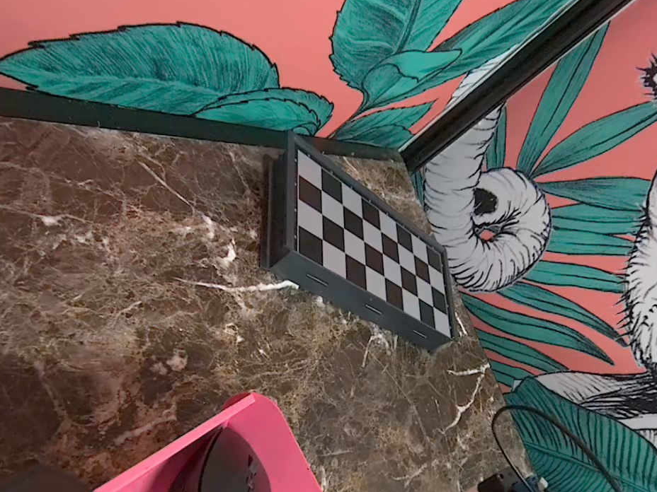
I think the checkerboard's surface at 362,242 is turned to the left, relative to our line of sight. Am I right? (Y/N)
N

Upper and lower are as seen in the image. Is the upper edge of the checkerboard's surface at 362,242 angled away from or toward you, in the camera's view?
Away.

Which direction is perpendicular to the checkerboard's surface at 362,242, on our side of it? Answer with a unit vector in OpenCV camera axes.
(0.66, -0.47, -0.59)

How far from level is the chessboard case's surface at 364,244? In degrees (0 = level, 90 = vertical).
1 degree.

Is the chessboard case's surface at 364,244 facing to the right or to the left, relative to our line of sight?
Right.

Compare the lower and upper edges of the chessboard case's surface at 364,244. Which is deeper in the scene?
Upper.

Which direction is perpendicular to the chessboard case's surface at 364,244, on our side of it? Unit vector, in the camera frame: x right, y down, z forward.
(0.66, -0.47, -0.59)

